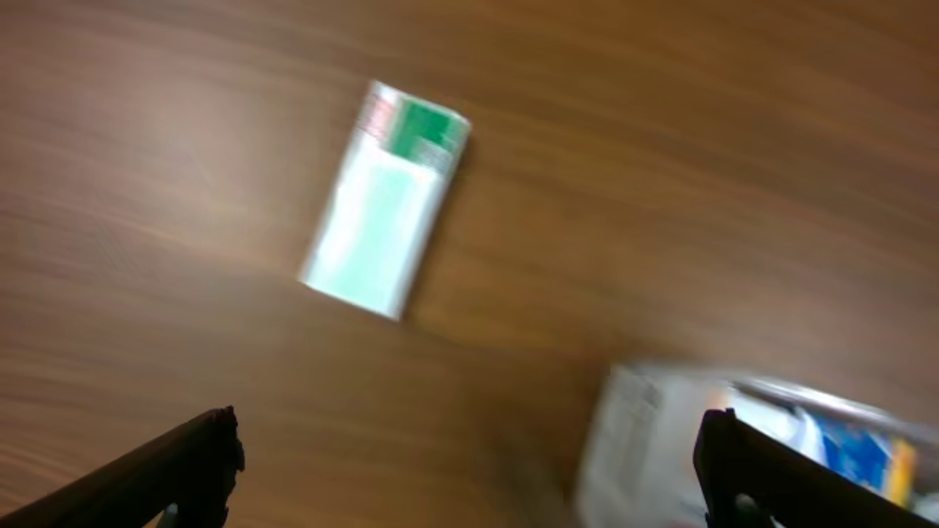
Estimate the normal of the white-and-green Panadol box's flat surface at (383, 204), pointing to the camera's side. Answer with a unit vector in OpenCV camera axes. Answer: (0.08, -0.06, -0.99)
